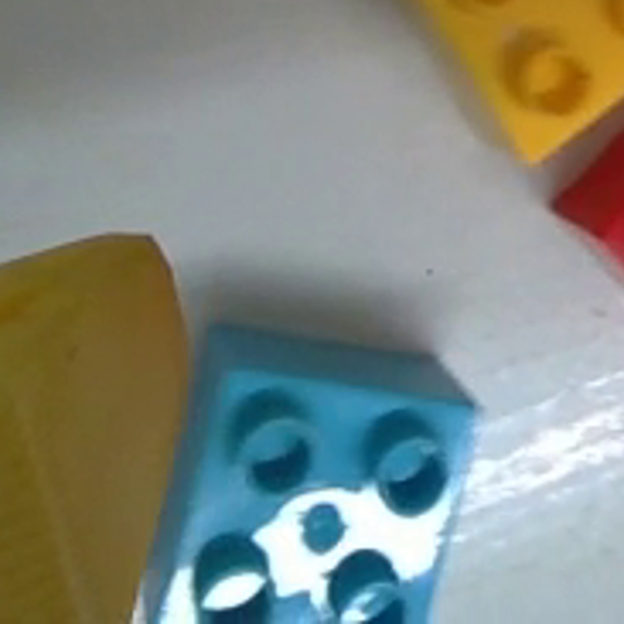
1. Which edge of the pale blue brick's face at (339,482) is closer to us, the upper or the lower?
Upper
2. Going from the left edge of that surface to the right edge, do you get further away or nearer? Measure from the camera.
Further away
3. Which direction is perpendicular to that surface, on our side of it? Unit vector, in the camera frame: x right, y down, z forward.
x=0.18, y=0.21, z=-0.96
